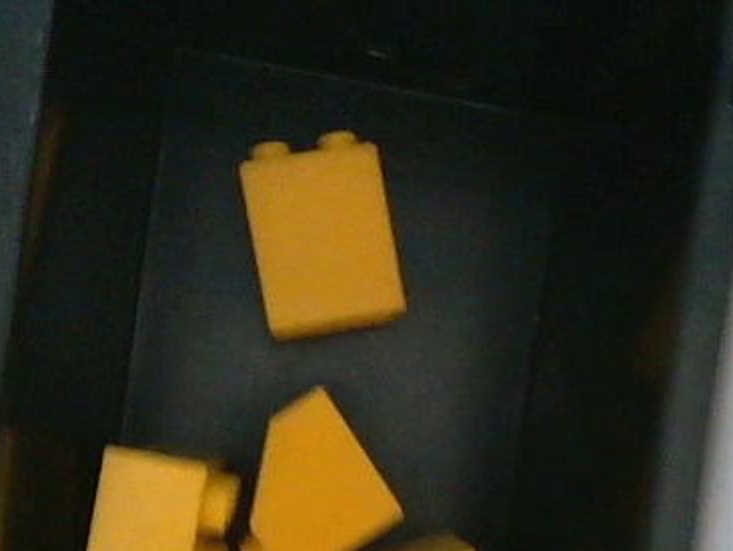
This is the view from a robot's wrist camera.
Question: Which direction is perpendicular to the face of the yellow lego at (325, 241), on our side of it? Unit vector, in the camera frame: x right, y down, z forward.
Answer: (0.09, -0.19, -0.98)

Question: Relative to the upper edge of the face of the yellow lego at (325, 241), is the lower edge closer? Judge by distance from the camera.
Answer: yes

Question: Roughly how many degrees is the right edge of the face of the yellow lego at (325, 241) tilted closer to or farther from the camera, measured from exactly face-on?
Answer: 3 degrees farther from the camera

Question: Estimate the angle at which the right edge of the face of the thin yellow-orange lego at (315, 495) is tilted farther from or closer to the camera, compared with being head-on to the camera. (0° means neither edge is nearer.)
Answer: 1 degree farther from the camera

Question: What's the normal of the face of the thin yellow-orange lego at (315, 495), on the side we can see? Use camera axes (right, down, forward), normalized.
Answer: (0.09, -0.22, -0.97)

